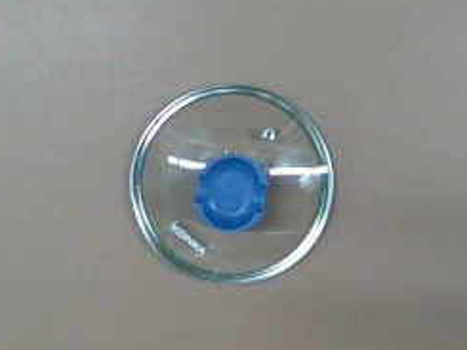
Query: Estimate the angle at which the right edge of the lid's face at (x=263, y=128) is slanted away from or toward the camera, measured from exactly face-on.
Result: 3 degrees away
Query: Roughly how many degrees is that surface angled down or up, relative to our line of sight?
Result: 2 degrees down
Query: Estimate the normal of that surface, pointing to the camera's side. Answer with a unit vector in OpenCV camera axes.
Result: x=0.01, y=0.10, z=-0.99
